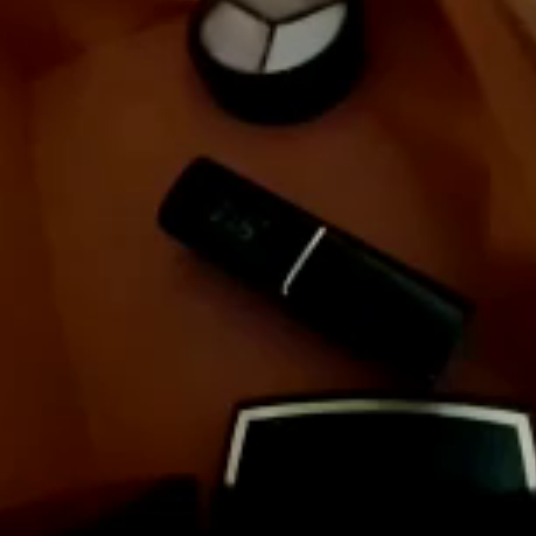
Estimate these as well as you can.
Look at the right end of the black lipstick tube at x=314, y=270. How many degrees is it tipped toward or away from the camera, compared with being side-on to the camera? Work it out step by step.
Ends: right x=456, y=349; left x=170, y=187
Axis, left to right (right, down, forward): [0.80, 0.47, -0.37]
Result: toward the camera by 19 degrees
